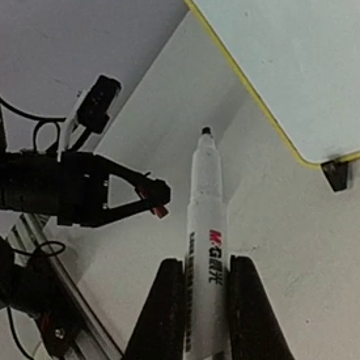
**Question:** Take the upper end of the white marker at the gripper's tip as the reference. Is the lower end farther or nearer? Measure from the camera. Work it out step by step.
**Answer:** Ends: lower (207, 359); upper (207, 128)
Axis, upper to lower (right, down, forward): x=-0.05, y=0.64, z=-0.76
Result: nearer

